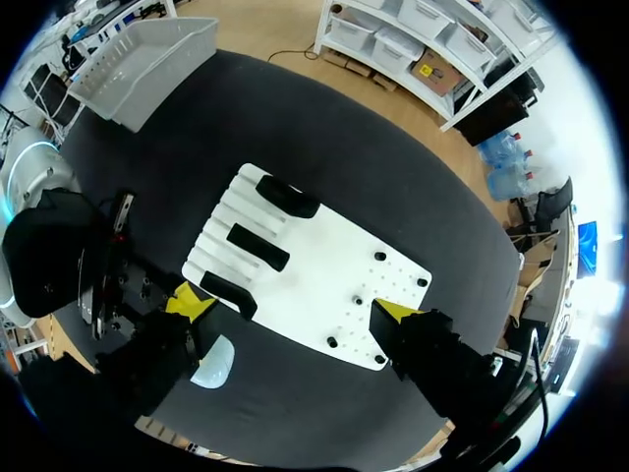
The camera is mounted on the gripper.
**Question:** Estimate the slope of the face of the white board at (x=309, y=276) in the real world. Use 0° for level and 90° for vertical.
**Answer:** 1°.

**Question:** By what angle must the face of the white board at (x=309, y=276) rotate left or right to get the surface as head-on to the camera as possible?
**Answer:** Turn it 9° left.

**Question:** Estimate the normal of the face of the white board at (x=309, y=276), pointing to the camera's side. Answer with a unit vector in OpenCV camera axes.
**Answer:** x=0.17, y=-0.06, z=-0.98

